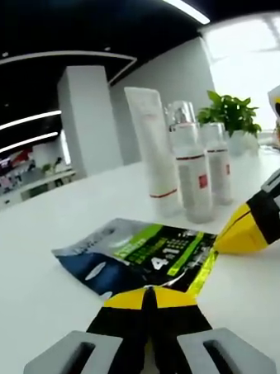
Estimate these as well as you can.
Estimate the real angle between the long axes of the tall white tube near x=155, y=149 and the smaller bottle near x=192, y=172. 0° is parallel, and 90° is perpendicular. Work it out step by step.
Ends: upper x=140, y=84; lower x=168, y=215
Axis, lower to upper (right, down, forward): (-0.21, -0.97, -0.14)
Other ends: upper x=182, y=123; lower x=199, y=223
Other axis, lower to upper: (-0.21, -0.97, -0.13)
Result: 0 degrees

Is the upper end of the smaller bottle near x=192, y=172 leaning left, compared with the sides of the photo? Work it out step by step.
Ends: upper x=182, y=123; lower x=199, y=223
Result: yes

